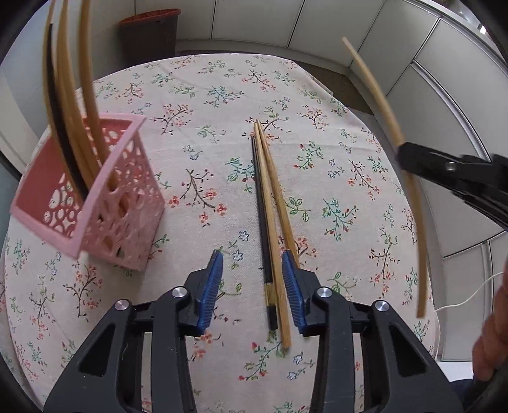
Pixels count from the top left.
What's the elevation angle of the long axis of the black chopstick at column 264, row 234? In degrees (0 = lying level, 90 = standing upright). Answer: 1 degree.
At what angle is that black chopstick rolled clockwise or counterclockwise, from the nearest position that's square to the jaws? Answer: 7 degrees counterclockwise.
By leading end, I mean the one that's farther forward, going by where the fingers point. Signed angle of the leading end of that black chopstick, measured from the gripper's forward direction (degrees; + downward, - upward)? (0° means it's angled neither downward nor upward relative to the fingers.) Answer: -52
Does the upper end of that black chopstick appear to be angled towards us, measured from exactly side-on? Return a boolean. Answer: False
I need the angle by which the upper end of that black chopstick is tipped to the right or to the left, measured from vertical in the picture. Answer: 6 degrees to the left.
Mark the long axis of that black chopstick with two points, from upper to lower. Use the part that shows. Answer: column 252, row 137 and column 273, row 330
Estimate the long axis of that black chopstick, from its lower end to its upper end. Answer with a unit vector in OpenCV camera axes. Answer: (-0.09, -0.92, 0.39)
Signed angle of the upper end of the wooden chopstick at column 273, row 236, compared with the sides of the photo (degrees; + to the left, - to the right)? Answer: 8
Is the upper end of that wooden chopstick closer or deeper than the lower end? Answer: Deeper.
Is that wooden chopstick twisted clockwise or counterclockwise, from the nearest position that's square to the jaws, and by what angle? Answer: 8 degrees counterclockwise.
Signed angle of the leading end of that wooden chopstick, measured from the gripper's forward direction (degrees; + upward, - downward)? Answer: 53
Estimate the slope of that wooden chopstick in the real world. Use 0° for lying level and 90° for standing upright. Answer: 0 degrees.
